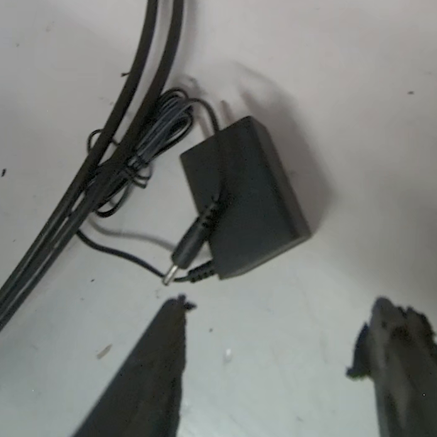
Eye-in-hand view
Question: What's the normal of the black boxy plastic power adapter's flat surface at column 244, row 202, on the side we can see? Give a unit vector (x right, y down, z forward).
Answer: [-0.39, -0.04, -0.92]

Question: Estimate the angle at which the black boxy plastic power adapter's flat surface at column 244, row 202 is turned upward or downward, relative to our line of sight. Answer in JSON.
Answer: {"direction": "up", "degrees": 4}

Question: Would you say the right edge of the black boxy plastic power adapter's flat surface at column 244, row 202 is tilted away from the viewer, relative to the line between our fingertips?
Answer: Nope.

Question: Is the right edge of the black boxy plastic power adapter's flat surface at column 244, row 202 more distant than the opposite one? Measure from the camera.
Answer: Nope.

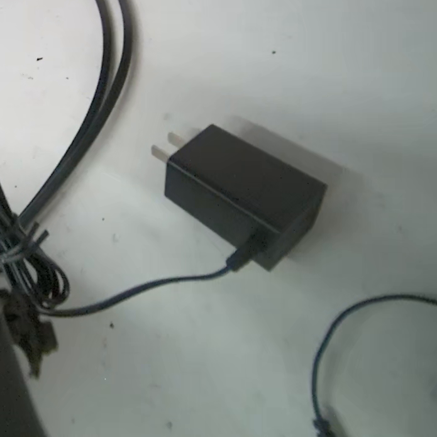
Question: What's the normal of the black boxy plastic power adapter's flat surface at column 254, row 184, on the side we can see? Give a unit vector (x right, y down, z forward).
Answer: [0.07, -0.56, -0.83]

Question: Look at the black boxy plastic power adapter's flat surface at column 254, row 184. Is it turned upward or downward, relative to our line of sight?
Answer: Up.

